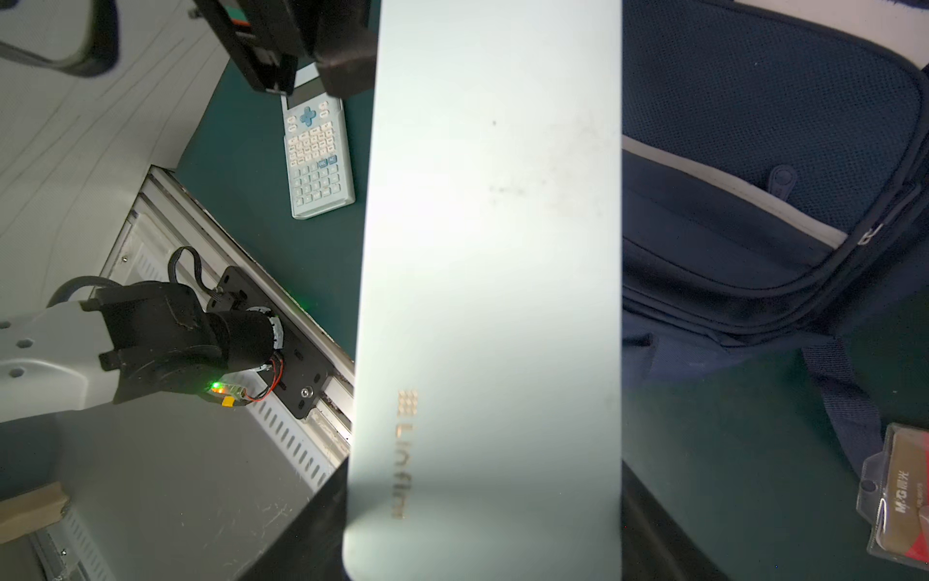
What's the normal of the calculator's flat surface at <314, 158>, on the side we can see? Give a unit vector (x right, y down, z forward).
x=-0.33, y=-0.05, z=-0.94

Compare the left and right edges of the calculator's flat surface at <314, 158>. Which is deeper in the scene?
Left.

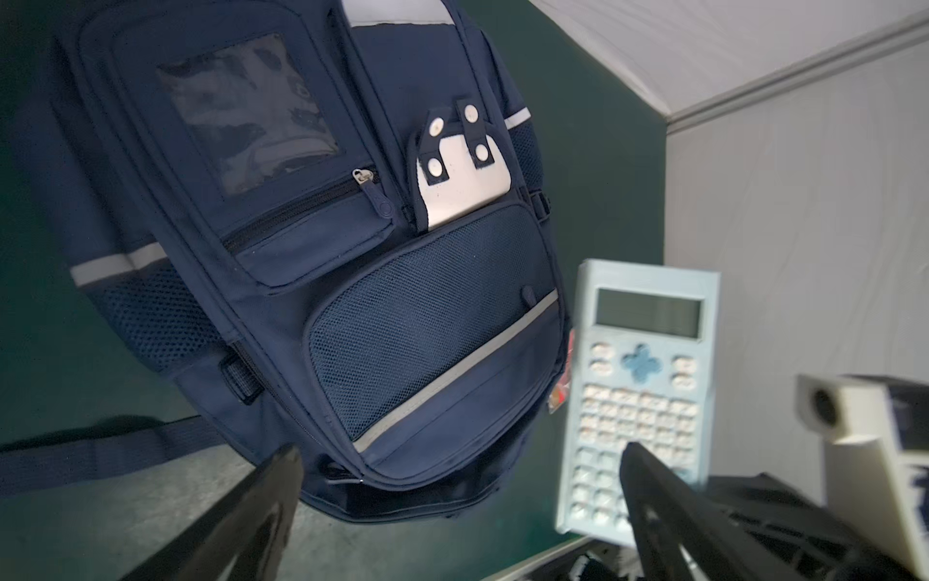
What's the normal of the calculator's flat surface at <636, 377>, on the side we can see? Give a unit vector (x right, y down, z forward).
x=-0.16, y=-0.13, z=-0.98

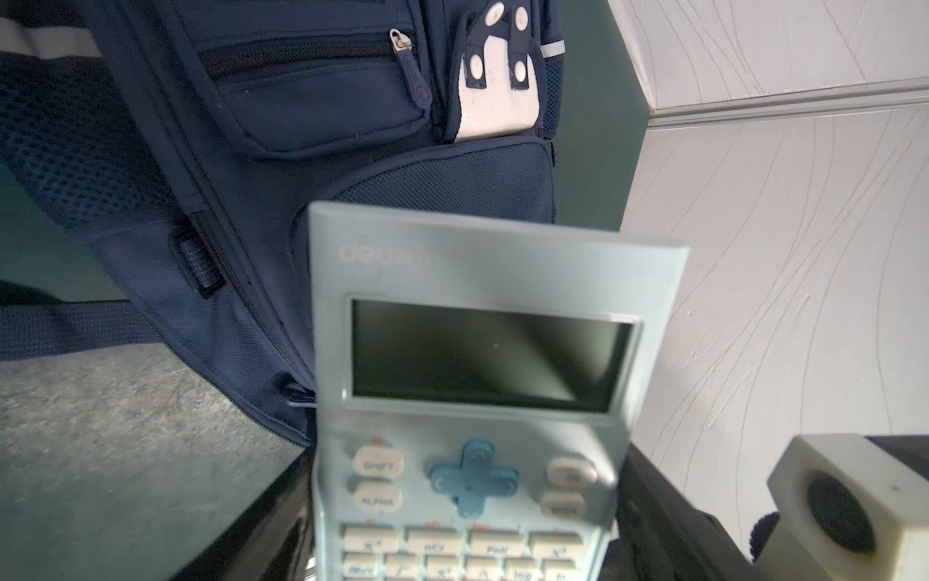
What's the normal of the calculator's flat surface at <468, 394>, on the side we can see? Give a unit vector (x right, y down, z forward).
x=0.05, y=0.27, z=-0.96

